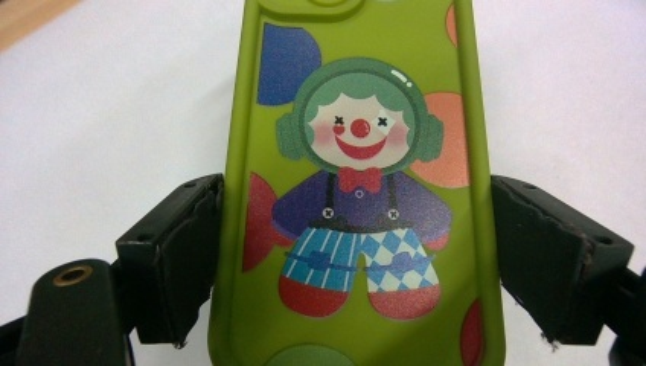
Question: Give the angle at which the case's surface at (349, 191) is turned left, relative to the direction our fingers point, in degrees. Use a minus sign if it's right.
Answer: 1

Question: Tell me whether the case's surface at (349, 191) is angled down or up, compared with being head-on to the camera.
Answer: up

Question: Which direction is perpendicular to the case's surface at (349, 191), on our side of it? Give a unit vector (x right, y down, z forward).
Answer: [-0.01, -0.25, -0.97]

